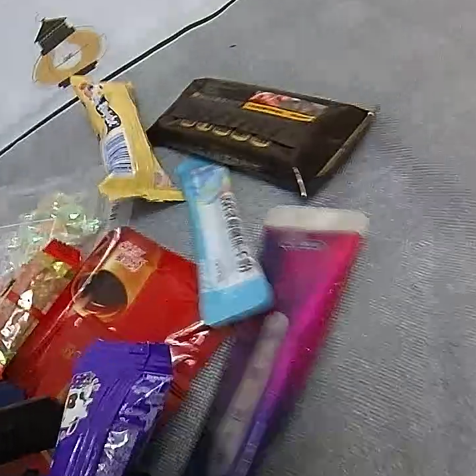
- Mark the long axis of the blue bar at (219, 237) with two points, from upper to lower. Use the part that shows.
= (195, 154) and (241, 322)
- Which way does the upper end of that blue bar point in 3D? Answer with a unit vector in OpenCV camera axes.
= [-0.18, -0.61, 0.77]
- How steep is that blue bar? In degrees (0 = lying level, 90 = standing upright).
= 8 degrees
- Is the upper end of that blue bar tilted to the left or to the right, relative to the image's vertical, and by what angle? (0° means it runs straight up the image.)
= 15 degrees left
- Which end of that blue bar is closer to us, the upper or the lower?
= lower
